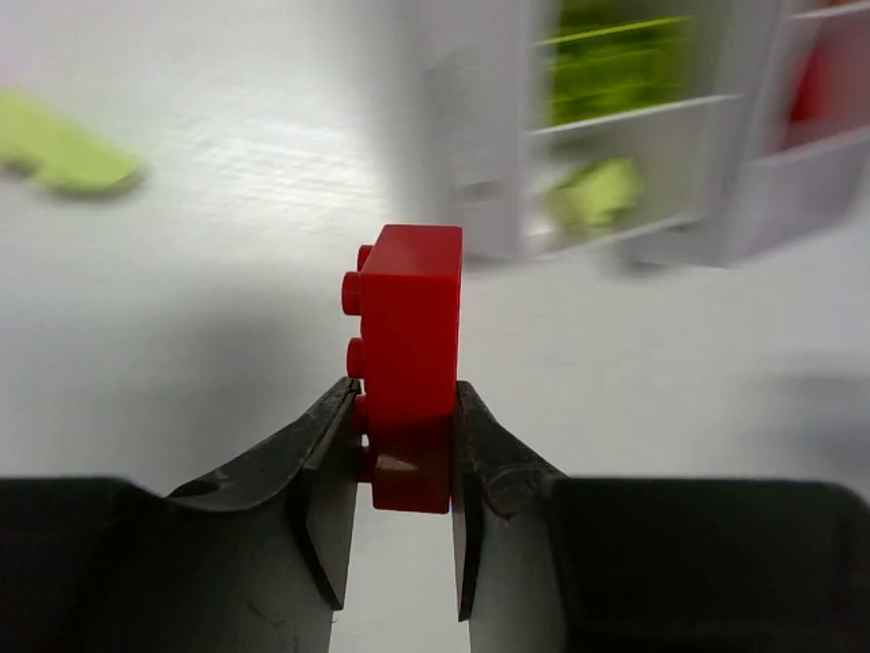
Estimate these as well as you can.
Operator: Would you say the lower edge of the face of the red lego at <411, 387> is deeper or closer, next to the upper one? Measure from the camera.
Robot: deeper
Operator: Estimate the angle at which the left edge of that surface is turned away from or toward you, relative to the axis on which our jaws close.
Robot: away by 2 degrees
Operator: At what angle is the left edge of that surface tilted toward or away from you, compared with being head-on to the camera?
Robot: away by 4 degrees
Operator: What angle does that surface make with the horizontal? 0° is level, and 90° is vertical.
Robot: 33 degrees
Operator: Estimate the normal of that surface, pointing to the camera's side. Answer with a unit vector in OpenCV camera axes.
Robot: (-0.02, 0.51, -0.86)
